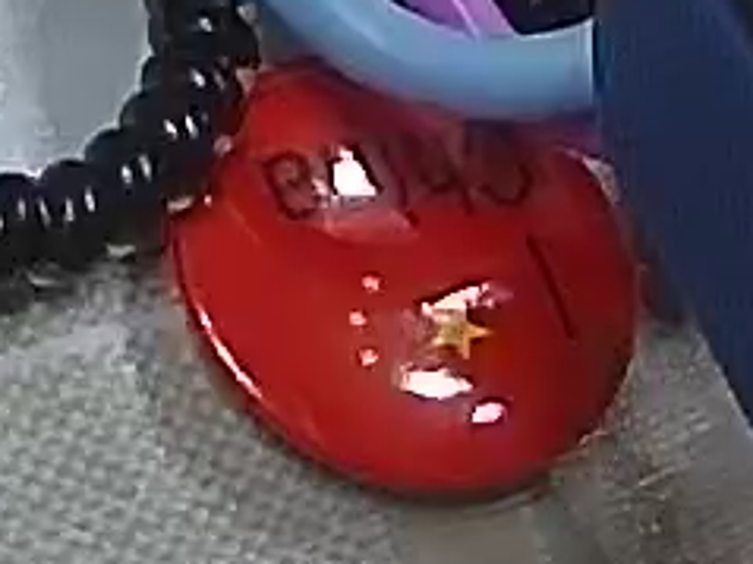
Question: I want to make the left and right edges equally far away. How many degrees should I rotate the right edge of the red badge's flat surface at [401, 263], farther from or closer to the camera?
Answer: turn it 27 degrees closer to the camera

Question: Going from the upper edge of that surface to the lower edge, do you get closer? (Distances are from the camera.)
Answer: yes

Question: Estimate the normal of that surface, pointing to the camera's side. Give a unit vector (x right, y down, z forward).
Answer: (0.40, -0.41, -0.82)

